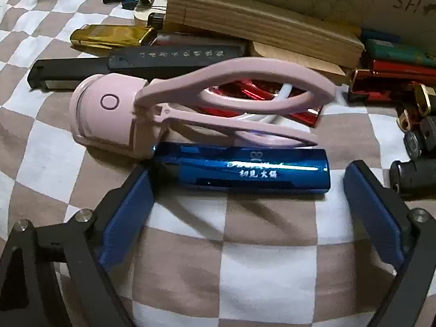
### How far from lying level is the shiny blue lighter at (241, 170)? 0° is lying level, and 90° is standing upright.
1 degree

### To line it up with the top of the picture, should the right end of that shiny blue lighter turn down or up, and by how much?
turn it 5 degrees up

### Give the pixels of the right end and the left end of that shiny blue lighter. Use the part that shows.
(330, 174) and (153, 159)

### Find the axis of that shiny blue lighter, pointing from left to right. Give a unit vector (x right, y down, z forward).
(0.99, 0.10, -0.11)

